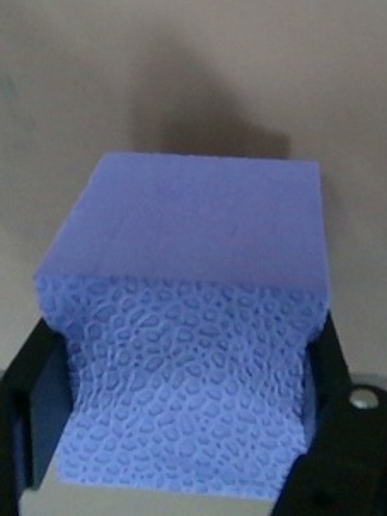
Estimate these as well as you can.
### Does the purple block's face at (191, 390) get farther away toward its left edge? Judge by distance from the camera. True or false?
true

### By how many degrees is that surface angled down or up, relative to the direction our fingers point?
down by 12 deg

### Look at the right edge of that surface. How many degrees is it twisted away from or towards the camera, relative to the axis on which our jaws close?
towards by 4 deg

